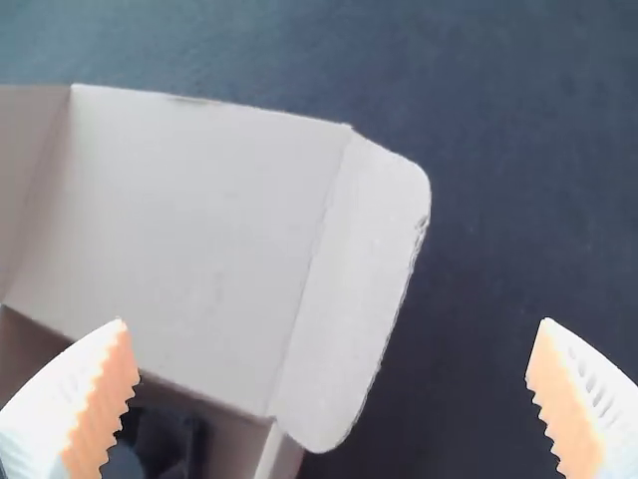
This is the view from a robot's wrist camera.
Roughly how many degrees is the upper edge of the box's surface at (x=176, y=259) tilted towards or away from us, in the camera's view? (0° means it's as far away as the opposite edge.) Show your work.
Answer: Normal (right, down, forward): (-0.17, -0.21, -0.96)
Result: 11 deg away from us
